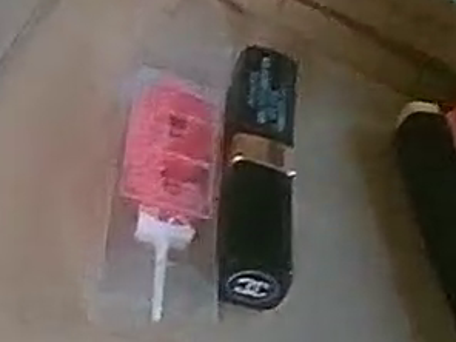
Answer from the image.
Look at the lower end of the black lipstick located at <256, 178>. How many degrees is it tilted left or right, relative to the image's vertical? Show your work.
Ends: lower <258, 310>; upper <262, 46>
Result: 1° left
